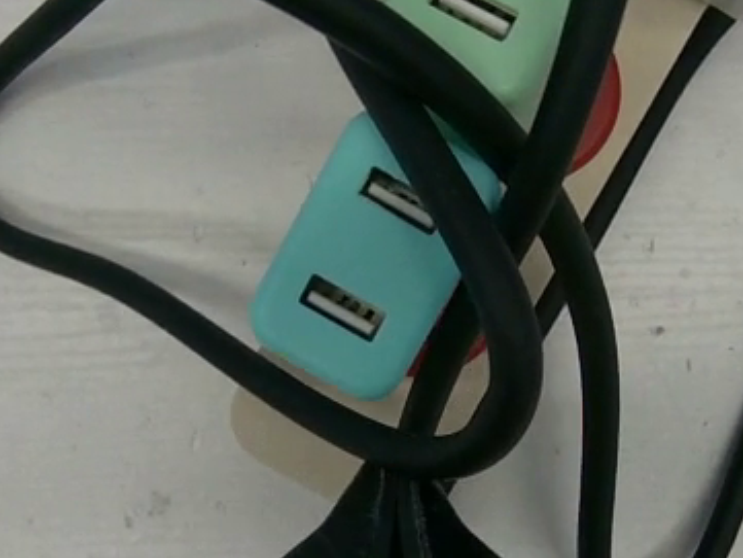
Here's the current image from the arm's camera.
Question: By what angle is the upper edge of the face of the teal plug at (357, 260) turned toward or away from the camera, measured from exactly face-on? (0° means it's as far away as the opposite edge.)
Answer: Away by 3°

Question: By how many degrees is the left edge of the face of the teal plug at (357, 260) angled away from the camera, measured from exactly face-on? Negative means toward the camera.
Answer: 8

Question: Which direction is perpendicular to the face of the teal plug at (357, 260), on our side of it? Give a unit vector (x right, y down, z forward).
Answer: (-0.12, -0.03, -0.99)

